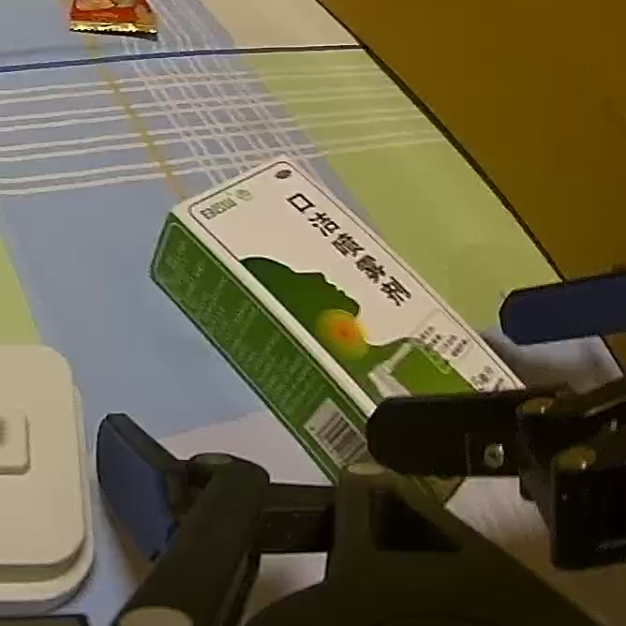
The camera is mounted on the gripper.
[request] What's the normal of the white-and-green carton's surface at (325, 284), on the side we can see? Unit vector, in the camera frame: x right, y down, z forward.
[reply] x=0.40, y=-0.60, z=-0.69
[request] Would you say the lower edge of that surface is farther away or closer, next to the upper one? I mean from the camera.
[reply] closer
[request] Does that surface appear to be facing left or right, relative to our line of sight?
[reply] right
